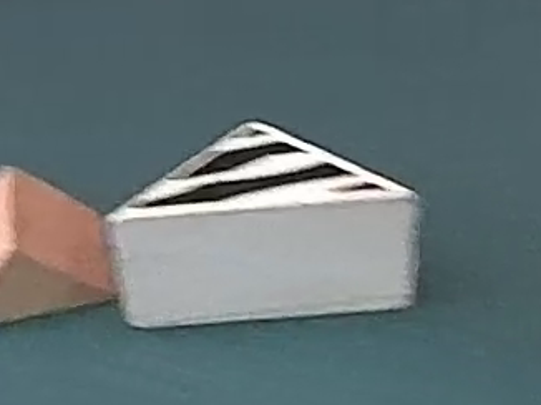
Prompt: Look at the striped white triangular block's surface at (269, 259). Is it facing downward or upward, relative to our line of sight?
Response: down

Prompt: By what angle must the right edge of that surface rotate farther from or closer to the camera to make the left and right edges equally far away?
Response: turn it 3 degrees closer to the camera

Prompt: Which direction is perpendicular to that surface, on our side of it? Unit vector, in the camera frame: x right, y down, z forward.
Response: x=0.04, y=0.57, z=-0.82

